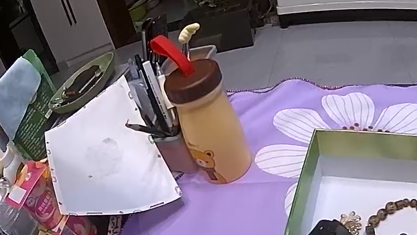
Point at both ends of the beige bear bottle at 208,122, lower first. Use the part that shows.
232,182 and 187,63
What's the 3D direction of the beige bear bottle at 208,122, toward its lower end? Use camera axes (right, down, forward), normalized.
(0.32, 0.82, 0.48)
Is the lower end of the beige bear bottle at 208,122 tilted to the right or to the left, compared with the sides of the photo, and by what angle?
21° right
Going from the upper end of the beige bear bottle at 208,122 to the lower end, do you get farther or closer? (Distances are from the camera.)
farther
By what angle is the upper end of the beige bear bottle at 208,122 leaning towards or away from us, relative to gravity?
5° away
